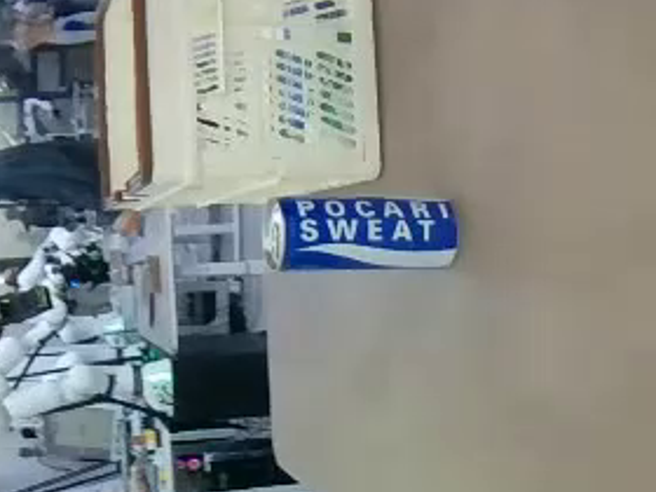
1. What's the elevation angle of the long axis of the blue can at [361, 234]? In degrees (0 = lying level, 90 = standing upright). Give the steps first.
Ends: right [458, 233]; left [264, 236]
Axis, left to right (right, down, forward): (0.94, -0.03, 0.34)
Up: (-0.95, 0.02, -0.33)
Result: 89 degrees.
